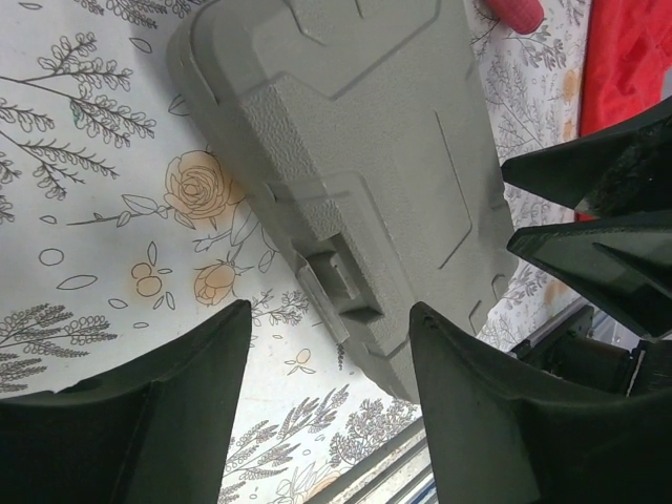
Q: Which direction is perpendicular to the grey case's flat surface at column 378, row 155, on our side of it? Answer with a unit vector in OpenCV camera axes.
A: [0.66, 0.17, -0.73]
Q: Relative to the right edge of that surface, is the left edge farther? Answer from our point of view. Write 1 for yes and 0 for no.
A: 0
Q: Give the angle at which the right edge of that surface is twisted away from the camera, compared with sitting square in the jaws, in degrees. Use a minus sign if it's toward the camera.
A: 42
